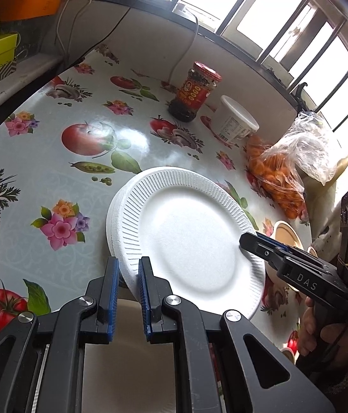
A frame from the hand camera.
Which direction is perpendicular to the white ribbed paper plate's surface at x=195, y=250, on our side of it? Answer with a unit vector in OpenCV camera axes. x=0.51, y=-0.46, z=-0.73
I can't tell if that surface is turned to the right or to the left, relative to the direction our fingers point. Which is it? to the right
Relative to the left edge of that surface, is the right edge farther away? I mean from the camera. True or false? true
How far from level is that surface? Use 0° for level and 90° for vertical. 1°
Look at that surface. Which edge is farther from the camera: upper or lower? the upper edge
